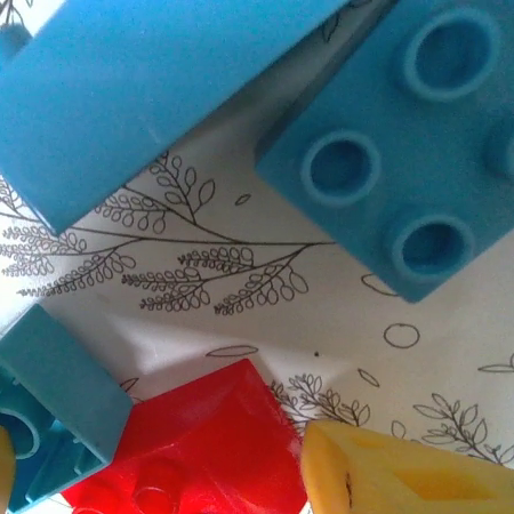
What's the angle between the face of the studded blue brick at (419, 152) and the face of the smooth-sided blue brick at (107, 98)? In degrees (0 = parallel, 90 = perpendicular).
2 degrees

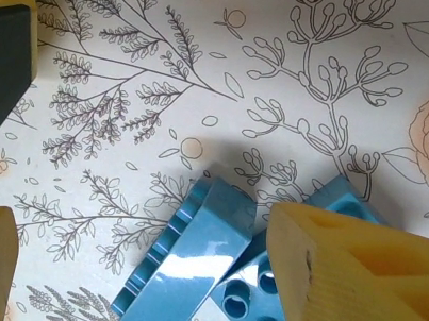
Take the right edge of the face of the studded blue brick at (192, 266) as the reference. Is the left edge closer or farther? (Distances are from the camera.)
Farther

